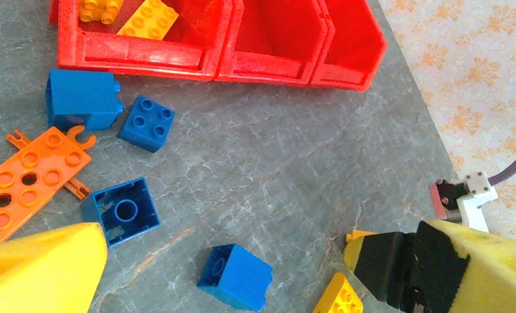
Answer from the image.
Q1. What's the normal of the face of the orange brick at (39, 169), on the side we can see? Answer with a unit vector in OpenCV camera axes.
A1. (0.57, -0.27, -0.78)

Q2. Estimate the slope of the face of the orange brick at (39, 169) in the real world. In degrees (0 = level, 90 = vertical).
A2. 2 degrees

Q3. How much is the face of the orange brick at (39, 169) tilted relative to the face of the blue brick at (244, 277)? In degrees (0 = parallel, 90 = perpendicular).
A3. 3 degrees

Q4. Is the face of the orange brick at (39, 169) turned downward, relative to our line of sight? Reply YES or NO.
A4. NO

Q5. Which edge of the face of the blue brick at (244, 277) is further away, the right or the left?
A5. the right edge

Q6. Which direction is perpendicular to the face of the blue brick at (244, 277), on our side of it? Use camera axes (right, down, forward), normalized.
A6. (0.60, -0.22, -0.77)

